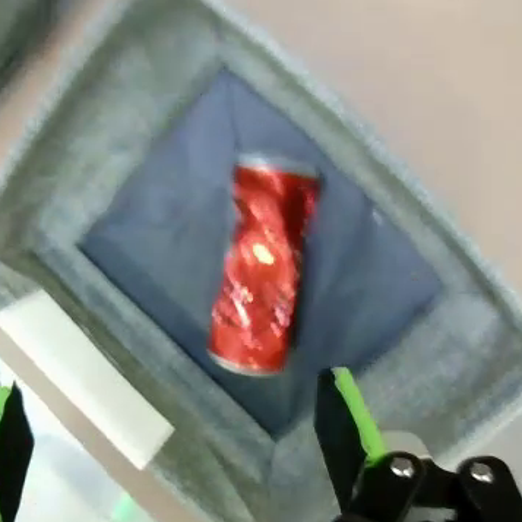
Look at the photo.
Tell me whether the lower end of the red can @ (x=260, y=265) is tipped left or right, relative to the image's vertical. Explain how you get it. Ends: lower (x=240, y=372); upper (x=278, y=157)
Result: left
